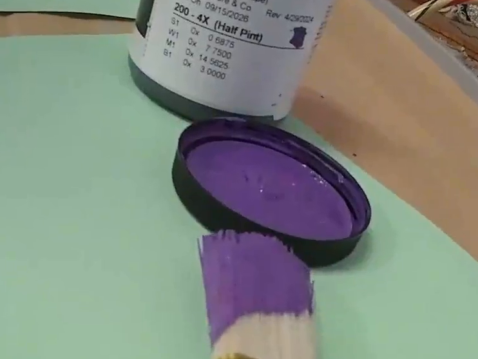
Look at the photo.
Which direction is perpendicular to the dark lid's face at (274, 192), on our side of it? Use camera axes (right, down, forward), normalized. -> x=0.31, y=-0.83, z=-0.46
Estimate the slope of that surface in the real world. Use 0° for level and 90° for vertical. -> 1 degree
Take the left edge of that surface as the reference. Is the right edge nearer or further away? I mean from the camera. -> Further away
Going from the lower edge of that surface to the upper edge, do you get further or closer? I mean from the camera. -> Further
